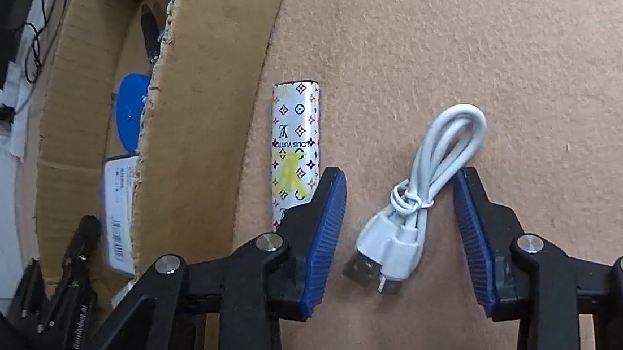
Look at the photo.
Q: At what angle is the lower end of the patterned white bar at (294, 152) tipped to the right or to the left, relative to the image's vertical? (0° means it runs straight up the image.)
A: To the left by 5°
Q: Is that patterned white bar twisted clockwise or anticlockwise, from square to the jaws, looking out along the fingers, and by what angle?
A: Clockwise by 4°
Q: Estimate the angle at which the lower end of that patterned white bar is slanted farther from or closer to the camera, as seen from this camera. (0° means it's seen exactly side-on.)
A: 0°
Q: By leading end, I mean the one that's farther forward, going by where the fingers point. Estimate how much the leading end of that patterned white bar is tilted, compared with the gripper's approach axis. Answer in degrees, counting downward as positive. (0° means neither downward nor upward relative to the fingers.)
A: -63
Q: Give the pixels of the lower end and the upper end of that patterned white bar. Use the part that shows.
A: (290, 225) and (301, 79)
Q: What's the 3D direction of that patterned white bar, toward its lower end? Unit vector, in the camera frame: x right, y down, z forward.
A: x=-0.08, y=1.00, z=0.05
